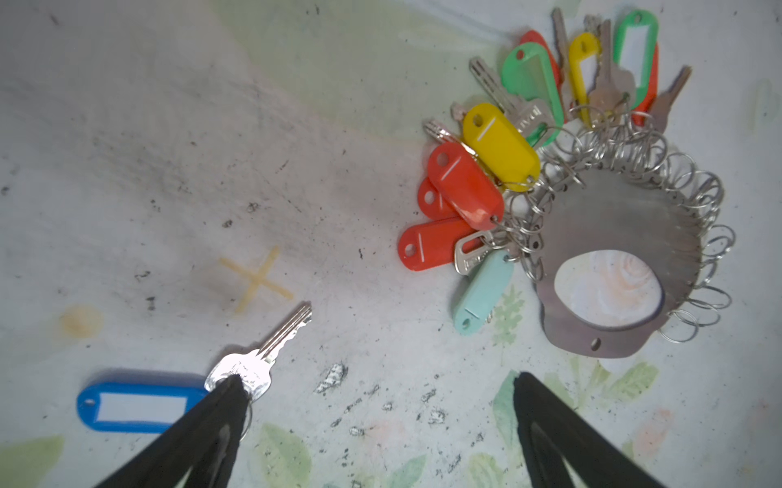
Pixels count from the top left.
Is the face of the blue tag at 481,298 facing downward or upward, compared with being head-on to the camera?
down
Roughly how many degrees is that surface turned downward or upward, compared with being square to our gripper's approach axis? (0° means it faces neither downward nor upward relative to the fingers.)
12 degrees up
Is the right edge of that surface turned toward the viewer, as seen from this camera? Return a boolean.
false
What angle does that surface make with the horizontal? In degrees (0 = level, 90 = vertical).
7 degrees
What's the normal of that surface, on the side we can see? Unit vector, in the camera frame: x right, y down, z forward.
(0.40, 0.27, -0.88)
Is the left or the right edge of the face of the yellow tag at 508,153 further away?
right
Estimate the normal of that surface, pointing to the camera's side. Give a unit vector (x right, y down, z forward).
(0.23, 0.21, -0.95)
